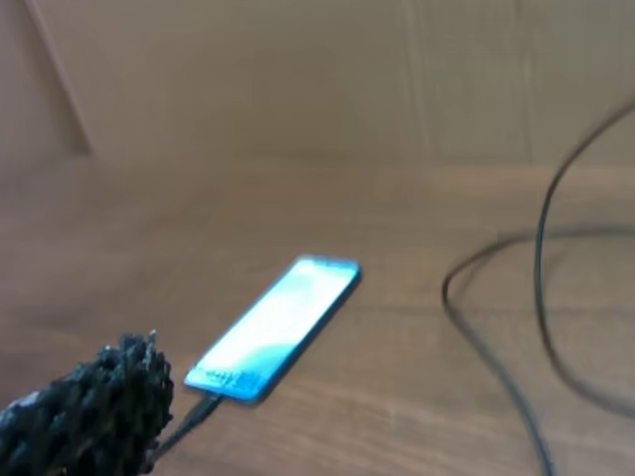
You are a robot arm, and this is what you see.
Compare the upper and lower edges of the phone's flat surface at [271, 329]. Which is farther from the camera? upper
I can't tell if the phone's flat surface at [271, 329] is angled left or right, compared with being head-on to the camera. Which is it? left
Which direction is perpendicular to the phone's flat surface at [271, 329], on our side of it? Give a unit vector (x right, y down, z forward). x=-0.27, y=-0.84, z=-0.48
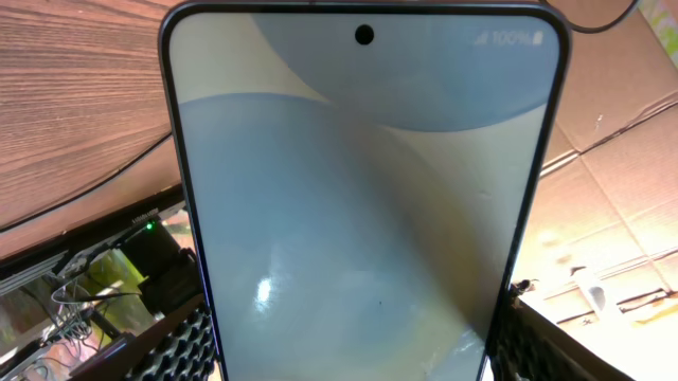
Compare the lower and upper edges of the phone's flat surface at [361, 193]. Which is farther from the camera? lower
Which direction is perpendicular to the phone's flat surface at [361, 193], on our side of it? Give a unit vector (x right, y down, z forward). x=-0.04, y=0.38, z=-0.92
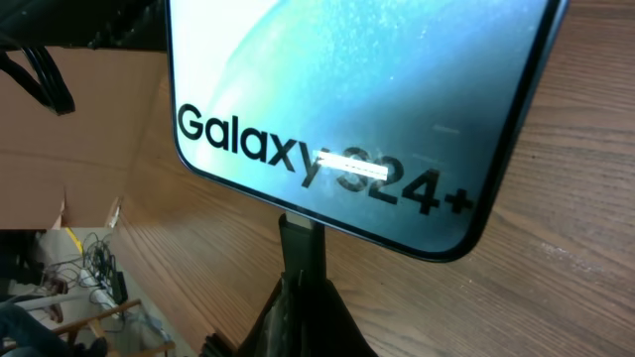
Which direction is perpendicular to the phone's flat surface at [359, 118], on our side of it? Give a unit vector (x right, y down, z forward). x=-0.39, y=0.30, z=-0.87
